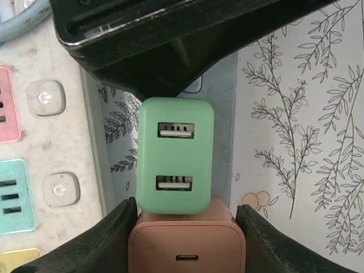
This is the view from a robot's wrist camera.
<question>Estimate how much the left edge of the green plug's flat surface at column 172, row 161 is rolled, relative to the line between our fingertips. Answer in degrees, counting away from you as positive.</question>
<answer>-3</answer>
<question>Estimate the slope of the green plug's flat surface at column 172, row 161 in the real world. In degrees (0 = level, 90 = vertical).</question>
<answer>2 deg.</answer>
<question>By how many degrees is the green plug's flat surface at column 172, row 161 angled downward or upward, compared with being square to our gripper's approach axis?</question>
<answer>43 deg up.</answer>
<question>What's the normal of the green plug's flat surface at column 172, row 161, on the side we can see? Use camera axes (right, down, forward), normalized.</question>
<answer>[0.01, 0.03, -1.00]</answer>
